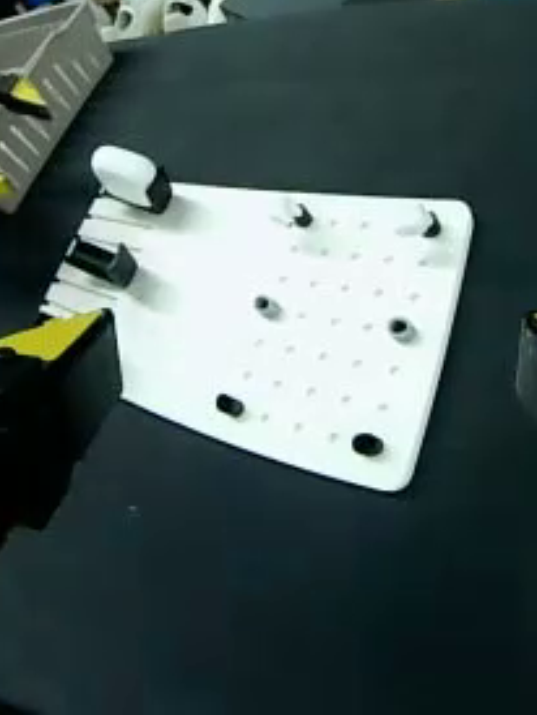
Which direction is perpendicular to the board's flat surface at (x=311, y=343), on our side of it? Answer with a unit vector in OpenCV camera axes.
(-0.46, -0.30, -0.84)
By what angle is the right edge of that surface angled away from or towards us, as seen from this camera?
25° towards us
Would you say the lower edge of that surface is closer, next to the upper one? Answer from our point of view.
Yep
